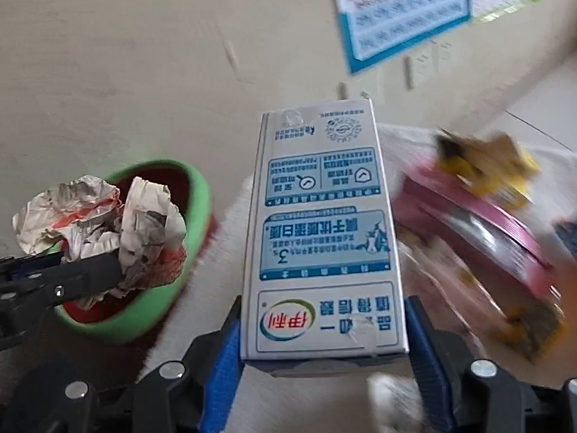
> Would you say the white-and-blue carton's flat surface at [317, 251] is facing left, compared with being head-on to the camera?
yep
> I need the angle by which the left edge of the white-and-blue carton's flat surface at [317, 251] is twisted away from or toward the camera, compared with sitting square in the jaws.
10° away from the camera
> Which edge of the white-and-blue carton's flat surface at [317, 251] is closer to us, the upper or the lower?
the lower edge
